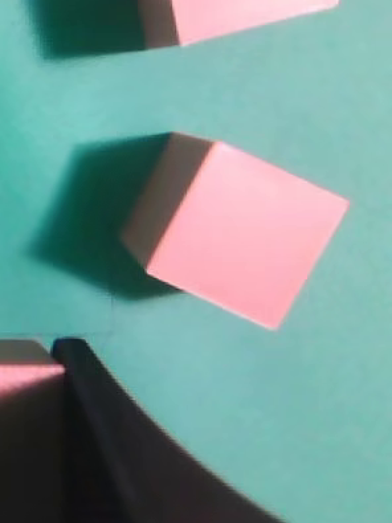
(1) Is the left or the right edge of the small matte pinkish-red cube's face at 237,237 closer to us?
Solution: Left
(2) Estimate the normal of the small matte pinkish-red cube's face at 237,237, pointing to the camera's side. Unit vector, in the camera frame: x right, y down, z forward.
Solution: (0.29, 0.27, -0.92)
